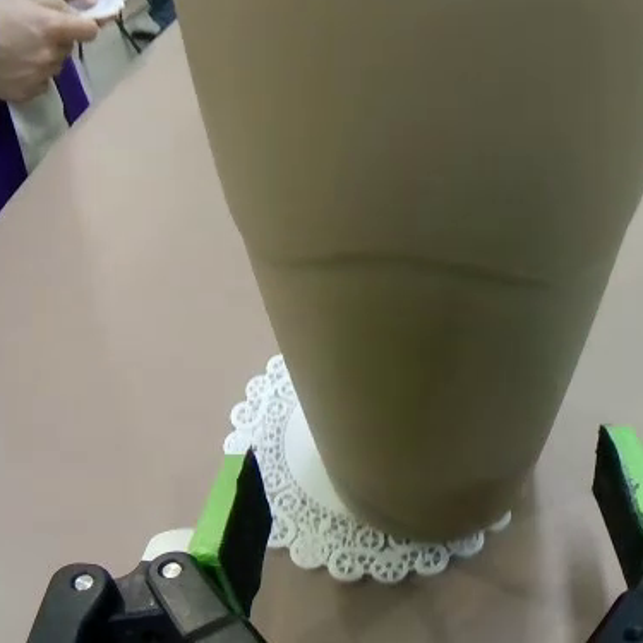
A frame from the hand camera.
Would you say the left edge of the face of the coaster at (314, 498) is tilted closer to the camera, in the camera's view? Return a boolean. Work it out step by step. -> Normal (right, down, forward): x=-0.12, y=-0.68, z=-0.72
Result: False
